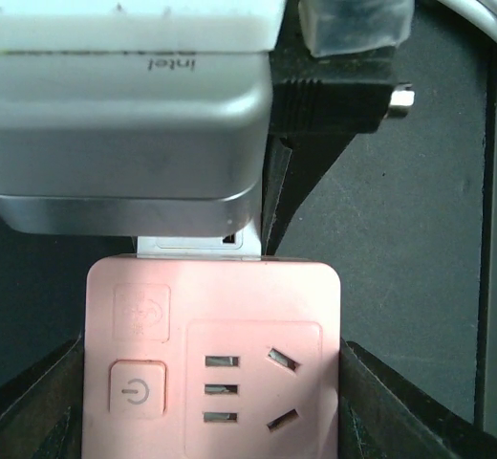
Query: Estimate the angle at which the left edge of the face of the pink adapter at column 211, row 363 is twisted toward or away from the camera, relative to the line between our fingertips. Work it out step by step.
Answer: Normal (right, down, forward): [0.11, -0.06, -0.99]
Line between the fingertips: [1.00, 0.00, 0.09]
Result: Toward by 1 deg
